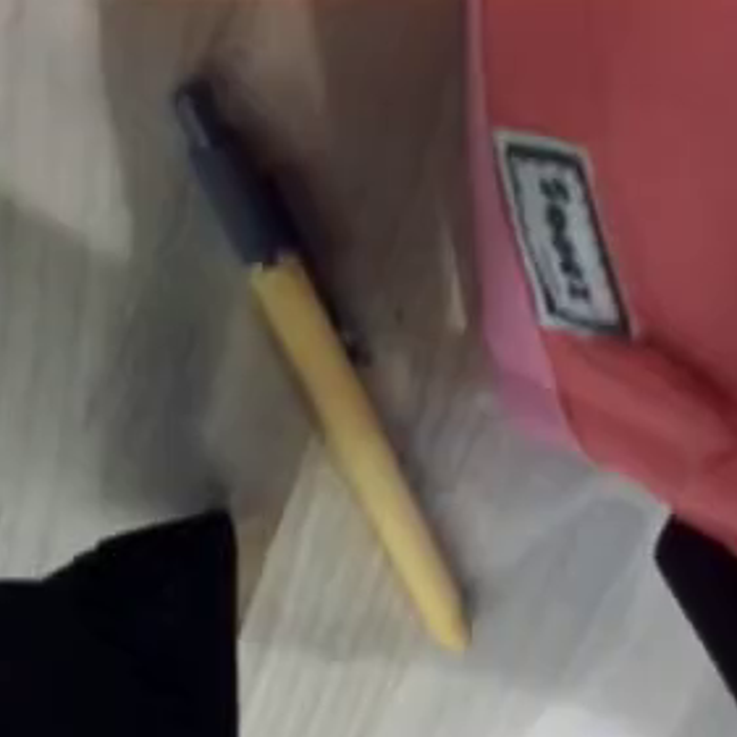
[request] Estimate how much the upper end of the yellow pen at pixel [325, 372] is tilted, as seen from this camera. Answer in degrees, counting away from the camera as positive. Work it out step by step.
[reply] Ends: upper [184, 85]; lower [460, 650]
Axis, lower to upper (right, down, forward): x=-0.36, y=-0.79, z=-0.50
Result: -32
